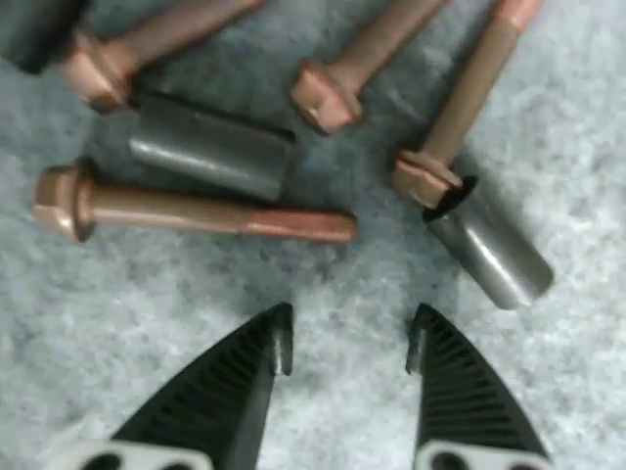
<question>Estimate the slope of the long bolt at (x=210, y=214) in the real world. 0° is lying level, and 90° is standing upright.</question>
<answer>3°.</answer>
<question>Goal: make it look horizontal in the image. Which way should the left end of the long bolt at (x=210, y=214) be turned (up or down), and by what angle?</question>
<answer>Turn it 6° down.</answer>
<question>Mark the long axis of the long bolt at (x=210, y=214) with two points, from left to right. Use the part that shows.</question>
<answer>(x=33, y=195) and (x=356, y=231)</answer>
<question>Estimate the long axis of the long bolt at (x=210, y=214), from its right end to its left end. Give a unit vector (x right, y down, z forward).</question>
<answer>x=-0.98, y=-0.11, z=-0.15</answer>
